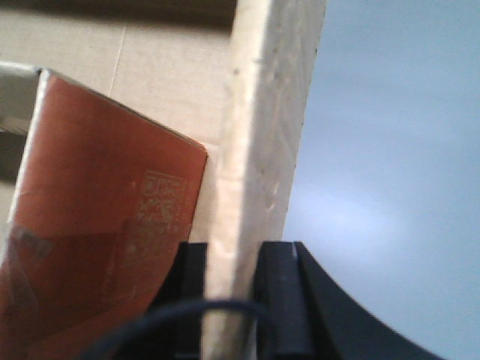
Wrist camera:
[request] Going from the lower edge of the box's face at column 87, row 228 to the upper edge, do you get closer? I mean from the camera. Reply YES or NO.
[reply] YES
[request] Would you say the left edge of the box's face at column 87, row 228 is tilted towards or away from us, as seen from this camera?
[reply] Towards.
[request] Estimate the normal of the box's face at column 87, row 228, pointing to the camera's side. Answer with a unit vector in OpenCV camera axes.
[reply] x=0.94, y=0.21, z=-0.27
